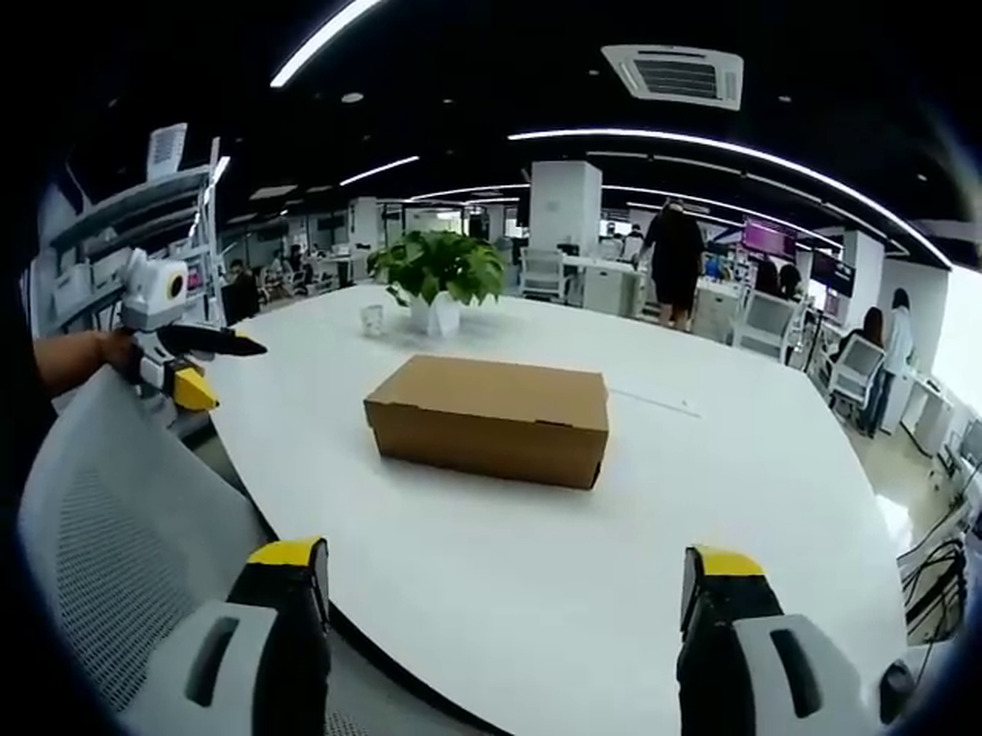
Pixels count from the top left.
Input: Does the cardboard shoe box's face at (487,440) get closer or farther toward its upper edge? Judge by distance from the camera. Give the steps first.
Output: Normal (right, down, forward): (-0.24, 0.42, -0.88)
Result: closer
